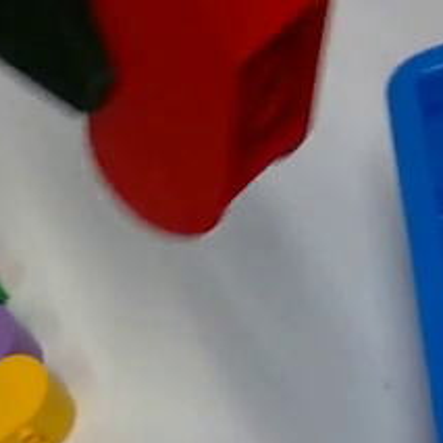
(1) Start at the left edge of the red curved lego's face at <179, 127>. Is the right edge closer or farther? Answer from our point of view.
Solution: closer
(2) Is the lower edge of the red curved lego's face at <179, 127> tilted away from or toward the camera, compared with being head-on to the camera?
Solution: away
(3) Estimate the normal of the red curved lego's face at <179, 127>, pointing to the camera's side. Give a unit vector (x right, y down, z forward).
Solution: x=-0.53, y=0.51, z=-0.67
